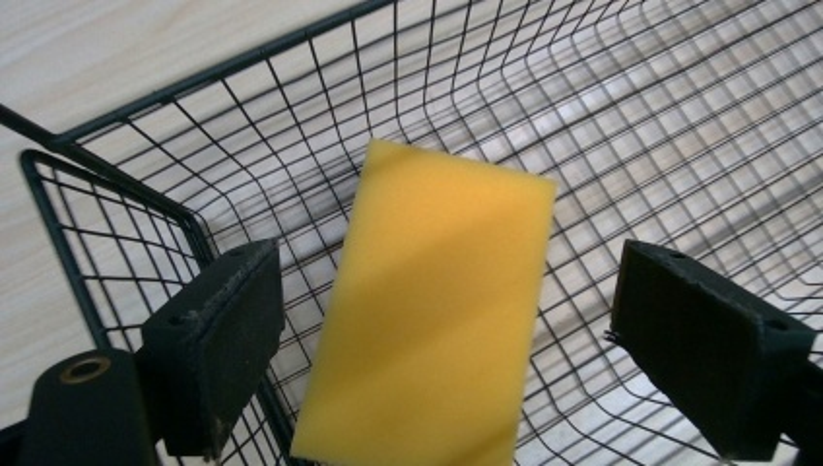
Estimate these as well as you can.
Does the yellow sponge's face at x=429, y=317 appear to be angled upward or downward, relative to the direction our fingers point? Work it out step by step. Normal (right, down, forward): (0.05, -0.18, -0.98)
Fingers: (0.00, -0.30, 0.95)
Result: Upward.
